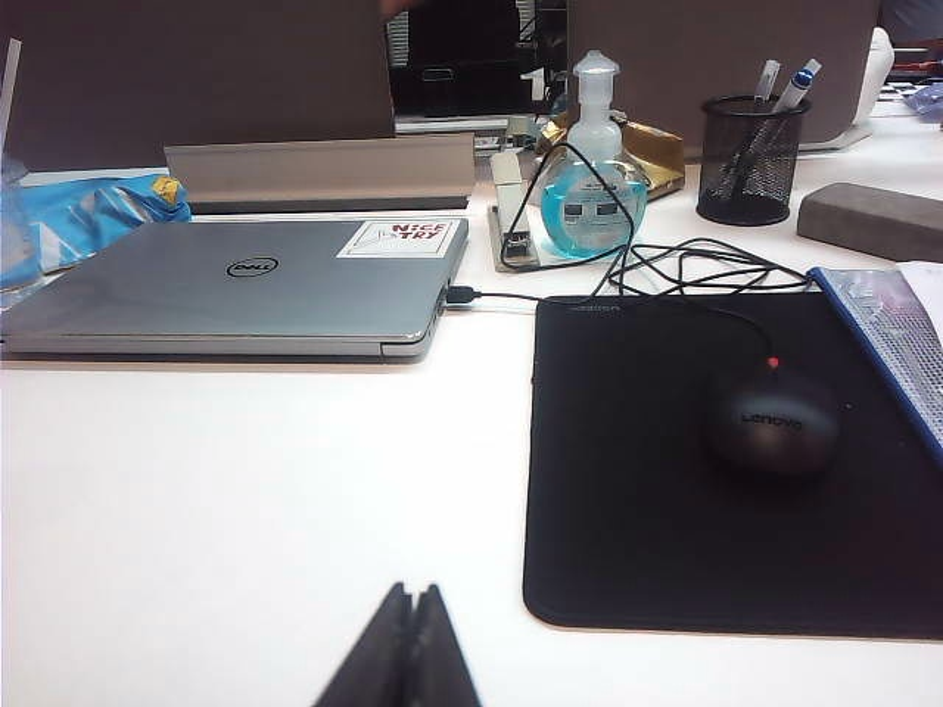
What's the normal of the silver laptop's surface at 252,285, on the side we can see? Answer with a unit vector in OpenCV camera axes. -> (-0.07, -0.85, -0.51)
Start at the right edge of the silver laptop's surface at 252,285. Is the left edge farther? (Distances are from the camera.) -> Yes
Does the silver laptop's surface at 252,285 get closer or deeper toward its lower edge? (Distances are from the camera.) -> Closer
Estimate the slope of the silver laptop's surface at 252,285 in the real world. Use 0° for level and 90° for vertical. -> 1 deg
